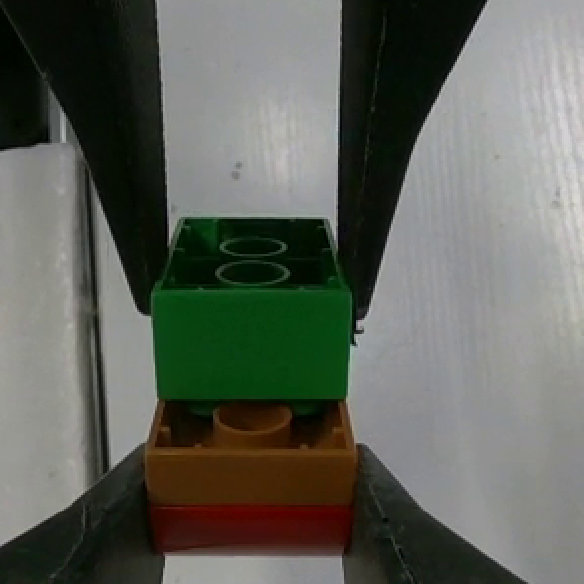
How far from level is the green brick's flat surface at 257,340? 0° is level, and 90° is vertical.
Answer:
32 degrees.
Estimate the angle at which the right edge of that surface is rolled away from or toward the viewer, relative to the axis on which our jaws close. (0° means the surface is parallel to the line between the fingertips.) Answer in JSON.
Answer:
{"direction": "away", "degrees": 2}
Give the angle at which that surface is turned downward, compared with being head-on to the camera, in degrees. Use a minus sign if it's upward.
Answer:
20
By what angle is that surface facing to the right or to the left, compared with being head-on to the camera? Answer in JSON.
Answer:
{"direction": "none", "degrees": 0}
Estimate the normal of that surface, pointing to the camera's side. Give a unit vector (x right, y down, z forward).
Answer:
[0.04, 0.28, -0.96]
